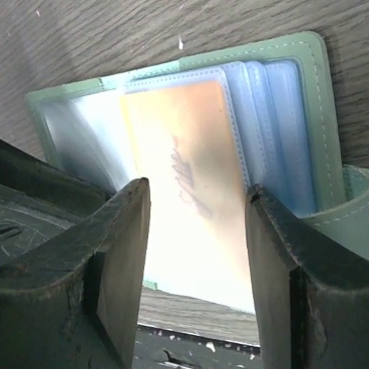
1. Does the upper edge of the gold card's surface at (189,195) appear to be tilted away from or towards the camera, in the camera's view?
towards
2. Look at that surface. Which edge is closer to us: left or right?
right
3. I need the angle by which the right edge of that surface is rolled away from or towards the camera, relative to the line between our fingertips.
40° towards
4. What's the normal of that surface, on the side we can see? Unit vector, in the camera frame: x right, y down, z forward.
(-0.67, 0.35, -0.65)
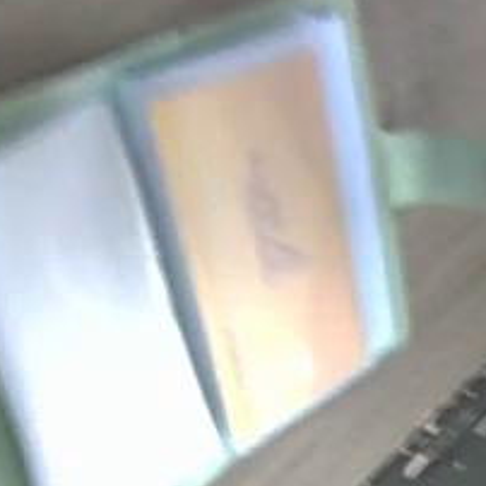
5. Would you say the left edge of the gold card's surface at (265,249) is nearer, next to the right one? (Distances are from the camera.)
yes
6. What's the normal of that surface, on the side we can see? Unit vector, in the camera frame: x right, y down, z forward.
(0.67, 0.09, -0.73)
